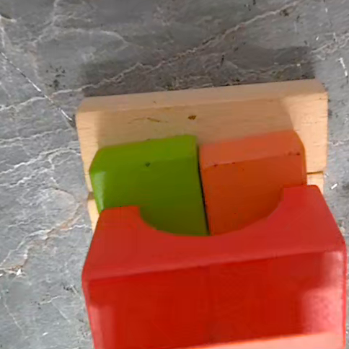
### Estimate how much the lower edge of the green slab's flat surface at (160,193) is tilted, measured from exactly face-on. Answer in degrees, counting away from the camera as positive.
22

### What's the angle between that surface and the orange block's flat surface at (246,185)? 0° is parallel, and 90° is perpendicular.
3 degrees

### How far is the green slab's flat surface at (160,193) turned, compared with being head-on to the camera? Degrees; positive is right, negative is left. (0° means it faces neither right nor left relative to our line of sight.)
-2

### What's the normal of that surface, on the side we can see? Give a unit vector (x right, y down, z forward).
x=0.00, y=0.34, z=-0.94

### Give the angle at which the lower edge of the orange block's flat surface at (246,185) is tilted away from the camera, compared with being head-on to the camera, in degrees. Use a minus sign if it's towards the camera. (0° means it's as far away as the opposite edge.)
22

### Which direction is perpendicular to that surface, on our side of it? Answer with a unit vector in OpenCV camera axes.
x=-0.05, y=0.35, z=-0.93

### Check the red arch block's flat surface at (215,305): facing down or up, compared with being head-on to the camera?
down

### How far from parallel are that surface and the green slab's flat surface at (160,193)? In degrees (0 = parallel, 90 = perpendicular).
5 degrees

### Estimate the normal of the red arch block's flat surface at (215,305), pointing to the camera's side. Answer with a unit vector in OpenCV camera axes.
x=-0.02, y=0.41, z=-0.91

